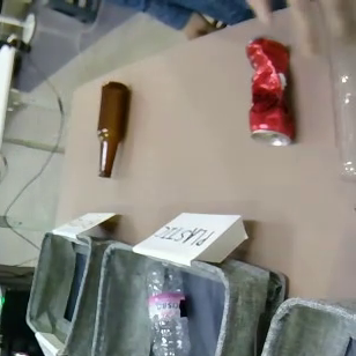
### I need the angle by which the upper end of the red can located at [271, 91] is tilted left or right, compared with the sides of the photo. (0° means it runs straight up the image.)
left by 2°

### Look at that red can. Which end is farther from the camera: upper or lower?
the upper end

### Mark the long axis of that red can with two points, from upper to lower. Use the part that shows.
[267, 37] and [271, 144]

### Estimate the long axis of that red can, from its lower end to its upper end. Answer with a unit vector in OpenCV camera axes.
x=0.12, y=-0.96, z=0.24

